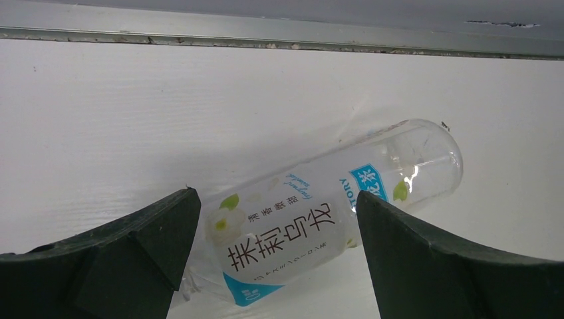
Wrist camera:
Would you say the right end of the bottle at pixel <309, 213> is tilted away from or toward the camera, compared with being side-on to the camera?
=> away from the camera
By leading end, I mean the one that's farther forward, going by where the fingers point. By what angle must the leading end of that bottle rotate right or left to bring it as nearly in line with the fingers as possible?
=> turn it left by 58 degrees
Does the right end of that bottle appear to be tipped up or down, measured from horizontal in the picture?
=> up
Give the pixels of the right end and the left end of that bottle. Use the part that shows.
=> <448, 132> and <167, 295>
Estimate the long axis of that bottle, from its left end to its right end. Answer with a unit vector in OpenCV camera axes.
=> (0.86, -0.43, 0.28)
